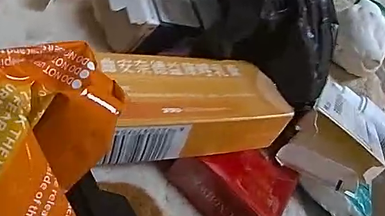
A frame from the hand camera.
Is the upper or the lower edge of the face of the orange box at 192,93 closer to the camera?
lower
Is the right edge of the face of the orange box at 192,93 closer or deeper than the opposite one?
deeper
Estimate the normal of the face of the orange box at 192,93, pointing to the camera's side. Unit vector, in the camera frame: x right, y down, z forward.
x=0.27, y=-0.72, z=-0.64
